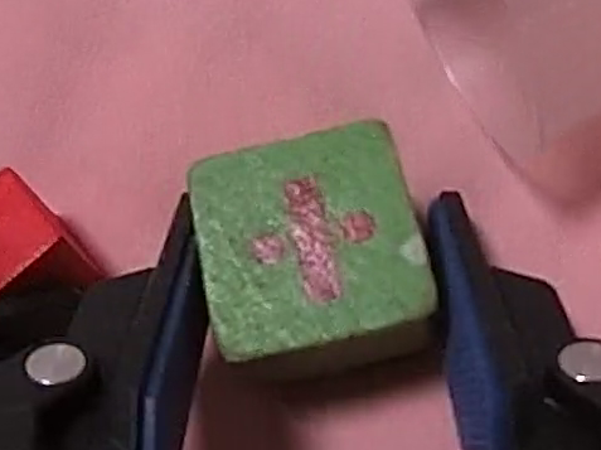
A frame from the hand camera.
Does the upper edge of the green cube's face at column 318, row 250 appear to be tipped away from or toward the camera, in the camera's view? away from the camera
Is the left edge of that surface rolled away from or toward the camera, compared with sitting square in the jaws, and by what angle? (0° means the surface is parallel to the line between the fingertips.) away from the camera by 5°
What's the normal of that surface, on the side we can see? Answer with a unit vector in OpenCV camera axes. x=-0.11, y=-0.32, z=-0.94
